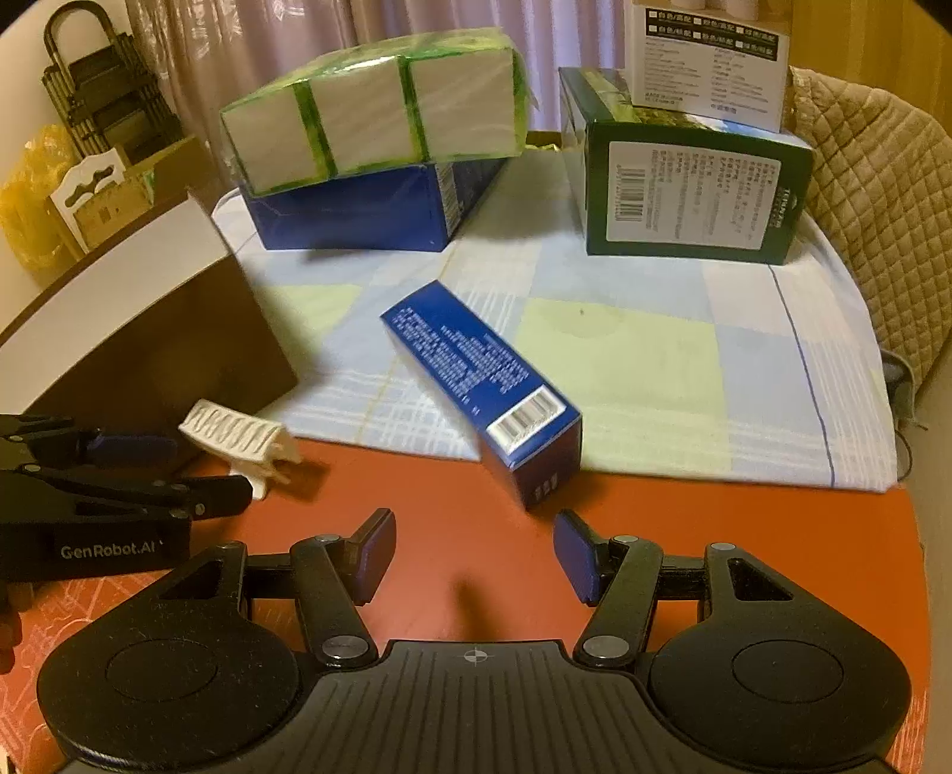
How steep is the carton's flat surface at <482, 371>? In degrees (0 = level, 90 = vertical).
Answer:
9°
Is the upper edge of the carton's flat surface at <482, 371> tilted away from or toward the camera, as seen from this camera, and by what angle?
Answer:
away by 33°
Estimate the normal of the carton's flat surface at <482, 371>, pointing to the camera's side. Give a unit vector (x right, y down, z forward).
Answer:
x=-0.20, y=-0.51, z=-0.83
